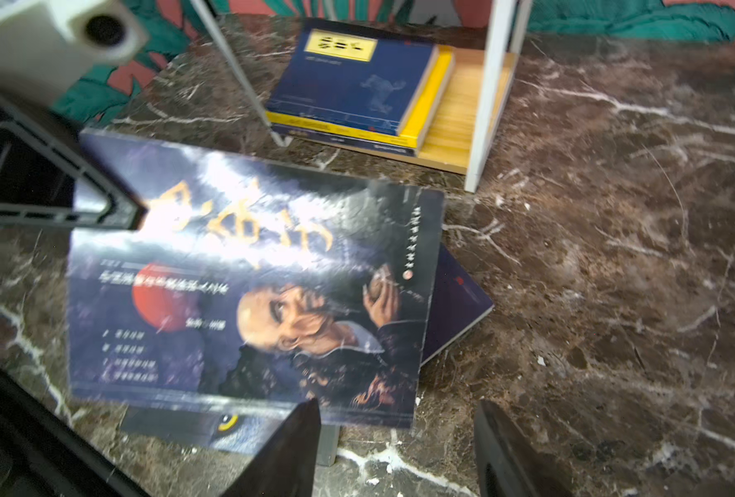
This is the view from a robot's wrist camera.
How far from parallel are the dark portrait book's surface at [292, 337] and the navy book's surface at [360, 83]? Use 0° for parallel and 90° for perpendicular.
26°

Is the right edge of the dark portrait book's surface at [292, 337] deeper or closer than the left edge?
Closer

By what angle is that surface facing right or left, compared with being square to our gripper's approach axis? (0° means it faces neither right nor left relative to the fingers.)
Left by 2°

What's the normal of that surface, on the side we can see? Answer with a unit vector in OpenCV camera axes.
x=-0.12, y=0.06, z=-0.99

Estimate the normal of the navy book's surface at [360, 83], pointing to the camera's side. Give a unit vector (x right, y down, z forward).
x=-0.27, y=-0.35, z=-0.90

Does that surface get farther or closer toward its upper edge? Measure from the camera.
Farther

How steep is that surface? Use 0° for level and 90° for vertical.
8°

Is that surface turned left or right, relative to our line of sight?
Left

